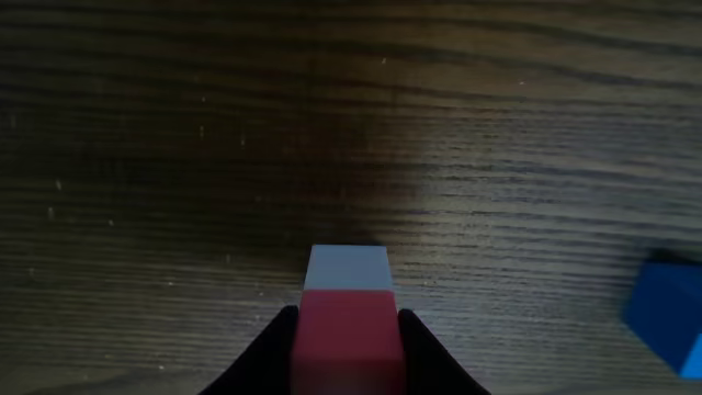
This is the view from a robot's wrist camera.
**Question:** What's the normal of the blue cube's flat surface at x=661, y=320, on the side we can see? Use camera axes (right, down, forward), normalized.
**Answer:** x=-0.99, y=-0.11, z=-0.03

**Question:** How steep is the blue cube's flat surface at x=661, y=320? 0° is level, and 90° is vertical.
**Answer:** 89°

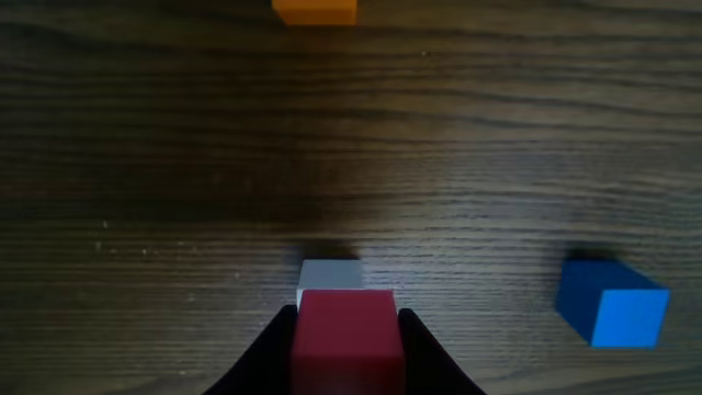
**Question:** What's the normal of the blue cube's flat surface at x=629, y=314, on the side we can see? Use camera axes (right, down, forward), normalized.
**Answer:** x=0.00, y=0.24, z=-0.97

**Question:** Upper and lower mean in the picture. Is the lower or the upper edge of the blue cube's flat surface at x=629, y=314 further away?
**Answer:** the lower edge

